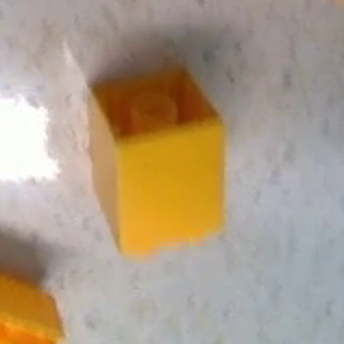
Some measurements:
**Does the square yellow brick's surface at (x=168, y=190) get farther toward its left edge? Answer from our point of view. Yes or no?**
no

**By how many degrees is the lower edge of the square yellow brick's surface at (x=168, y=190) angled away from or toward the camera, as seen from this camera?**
36 degrees away

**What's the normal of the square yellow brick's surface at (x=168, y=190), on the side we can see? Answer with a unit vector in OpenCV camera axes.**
x=0.35, y=0.53, z=-0.77

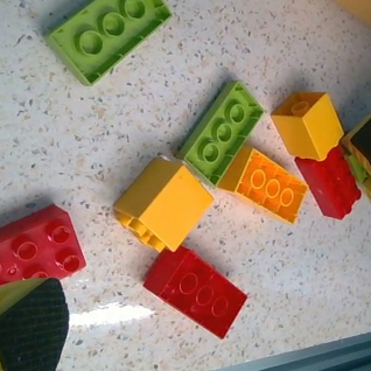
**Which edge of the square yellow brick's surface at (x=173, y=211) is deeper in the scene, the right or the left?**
right

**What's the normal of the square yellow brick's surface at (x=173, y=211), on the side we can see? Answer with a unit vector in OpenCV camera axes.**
x=0.53, y=0.16, z=-0.83

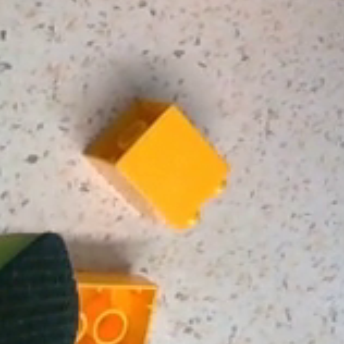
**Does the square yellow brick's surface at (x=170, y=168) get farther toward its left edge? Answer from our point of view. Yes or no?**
no

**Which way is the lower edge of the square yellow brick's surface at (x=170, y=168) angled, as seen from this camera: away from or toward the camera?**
away

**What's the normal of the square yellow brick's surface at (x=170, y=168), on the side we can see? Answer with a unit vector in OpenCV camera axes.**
x=0.43, y=0.15, z=-0.89

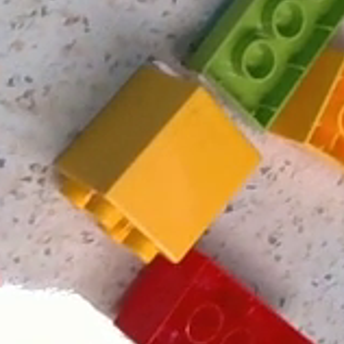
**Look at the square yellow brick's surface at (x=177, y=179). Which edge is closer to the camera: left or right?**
left

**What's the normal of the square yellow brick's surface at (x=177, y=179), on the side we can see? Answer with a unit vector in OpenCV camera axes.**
x=0.49, y=0.24, z=-0.84

